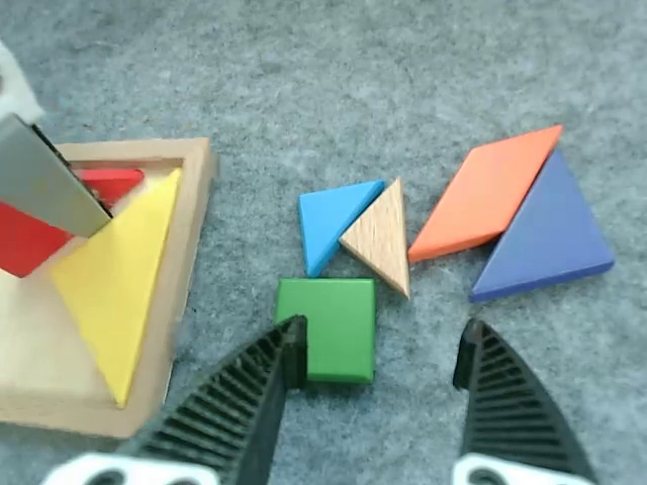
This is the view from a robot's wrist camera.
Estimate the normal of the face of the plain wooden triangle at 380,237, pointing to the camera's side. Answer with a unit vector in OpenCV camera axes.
(-0.25, -0.41, -0.88)
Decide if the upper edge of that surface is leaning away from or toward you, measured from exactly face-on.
Away
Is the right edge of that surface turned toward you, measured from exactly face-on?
Yes
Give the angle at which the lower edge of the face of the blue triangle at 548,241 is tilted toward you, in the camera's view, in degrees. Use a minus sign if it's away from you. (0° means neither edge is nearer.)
24
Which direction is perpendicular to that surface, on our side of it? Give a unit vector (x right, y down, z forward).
(-0.24, -0.40, -0.88)
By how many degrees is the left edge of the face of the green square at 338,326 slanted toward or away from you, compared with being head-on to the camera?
Away by 10°
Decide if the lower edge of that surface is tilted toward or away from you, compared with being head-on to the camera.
Toward
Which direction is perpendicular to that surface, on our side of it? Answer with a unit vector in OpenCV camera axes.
(-0.19, -0.41, -0.89)
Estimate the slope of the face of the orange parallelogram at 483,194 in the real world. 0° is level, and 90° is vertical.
0°
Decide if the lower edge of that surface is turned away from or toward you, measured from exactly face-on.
Toward
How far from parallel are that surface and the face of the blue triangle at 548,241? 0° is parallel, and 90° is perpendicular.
1°
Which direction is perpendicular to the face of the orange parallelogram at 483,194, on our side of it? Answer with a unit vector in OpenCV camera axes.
(-0.22, -0.39, -0.89)
